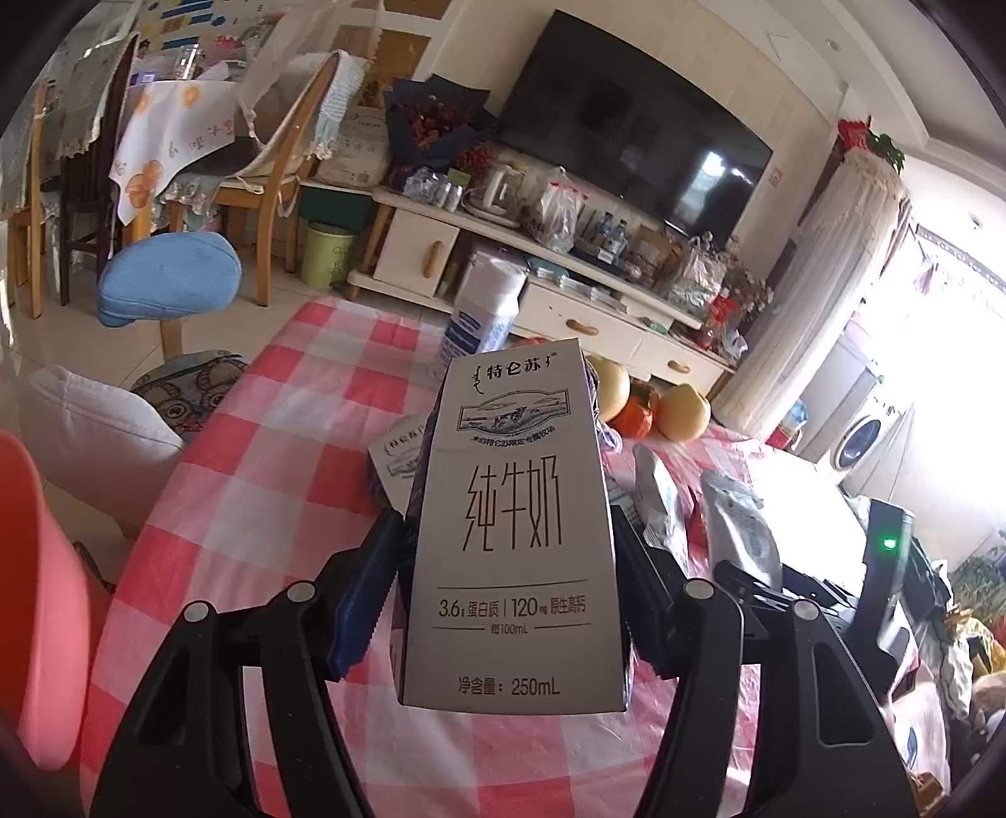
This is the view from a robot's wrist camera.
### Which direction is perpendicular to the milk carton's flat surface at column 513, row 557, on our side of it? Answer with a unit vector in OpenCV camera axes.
(-0.28, -0.67, -0.69)

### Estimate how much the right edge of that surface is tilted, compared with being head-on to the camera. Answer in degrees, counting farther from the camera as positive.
-16

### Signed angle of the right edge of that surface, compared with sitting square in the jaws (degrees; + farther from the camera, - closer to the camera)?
-17

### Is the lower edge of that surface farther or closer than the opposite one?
Closer

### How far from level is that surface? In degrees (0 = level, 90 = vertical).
39°

